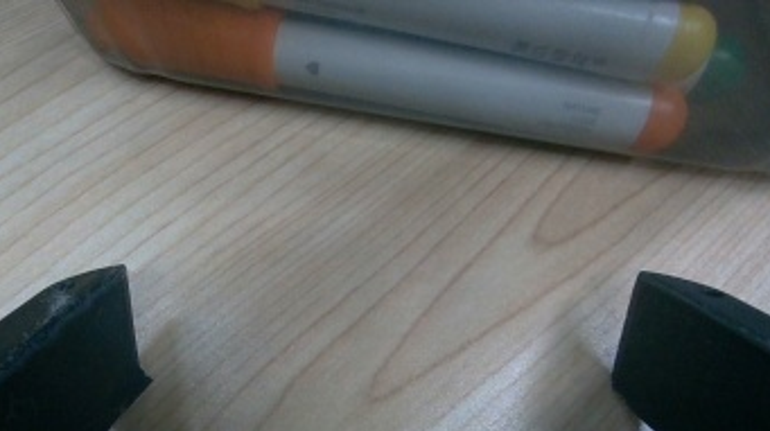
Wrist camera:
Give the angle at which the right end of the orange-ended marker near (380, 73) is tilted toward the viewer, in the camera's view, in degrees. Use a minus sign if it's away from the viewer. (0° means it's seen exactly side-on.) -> 0
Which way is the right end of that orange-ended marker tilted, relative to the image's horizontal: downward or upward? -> Downward.
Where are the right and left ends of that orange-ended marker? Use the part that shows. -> (683, 124) and (87, 27)
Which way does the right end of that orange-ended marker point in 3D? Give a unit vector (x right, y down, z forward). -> x=0.98, y=0.18, z=0.05
